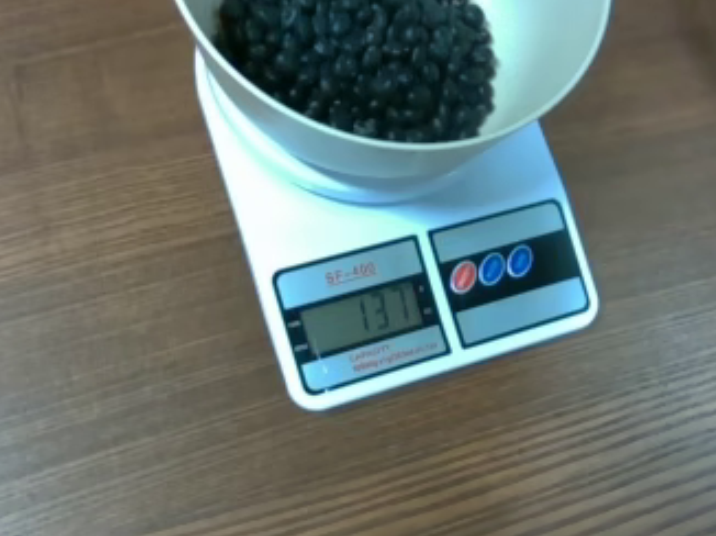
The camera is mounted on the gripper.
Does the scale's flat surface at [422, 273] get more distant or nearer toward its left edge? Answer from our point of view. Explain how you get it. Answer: Normal (right, down, forward): [0.18, -0.19, -0.96]
Result: nearer
